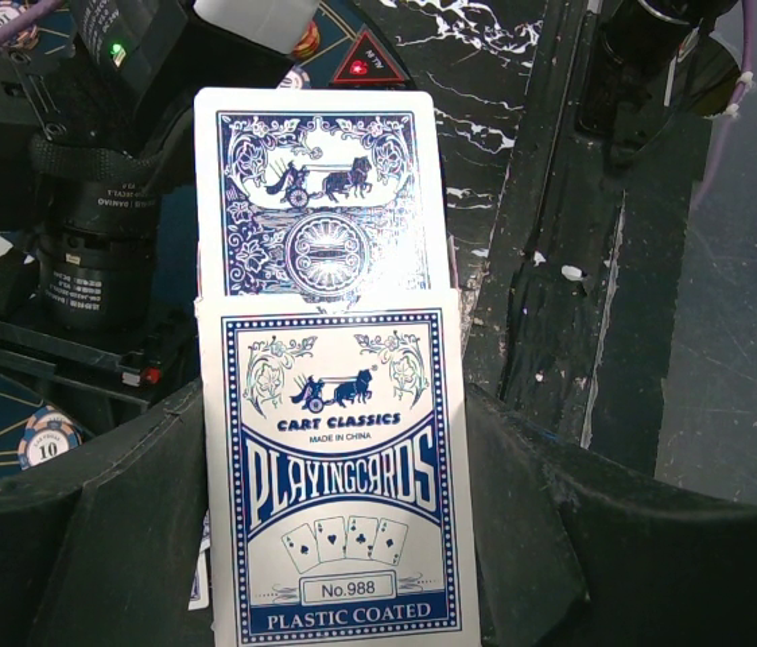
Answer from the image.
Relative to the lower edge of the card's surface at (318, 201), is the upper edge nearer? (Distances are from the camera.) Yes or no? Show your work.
Normal (right, down, forward): [0.22, -0.16, -0.96]
Result: No
